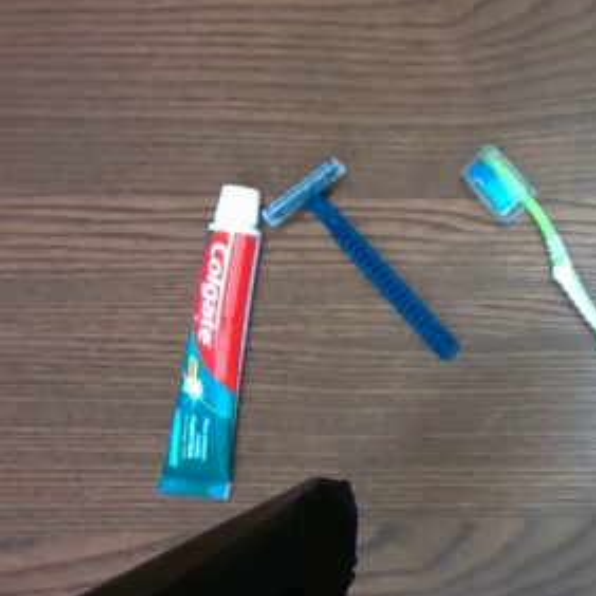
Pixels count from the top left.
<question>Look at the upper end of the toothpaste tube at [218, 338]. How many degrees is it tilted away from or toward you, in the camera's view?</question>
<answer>3° toward me</answer>
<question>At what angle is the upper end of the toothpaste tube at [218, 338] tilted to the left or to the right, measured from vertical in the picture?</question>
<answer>8° to the right</answer>
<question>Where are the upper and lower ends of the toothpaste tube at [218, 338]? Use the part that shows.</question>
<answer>[240, 186] and [195, 498]</answer>
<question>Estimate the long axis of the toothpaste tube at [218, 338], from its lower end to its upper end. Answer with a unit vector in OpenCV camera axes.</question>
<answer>(0.11, -0.99, 0.01)</answer>
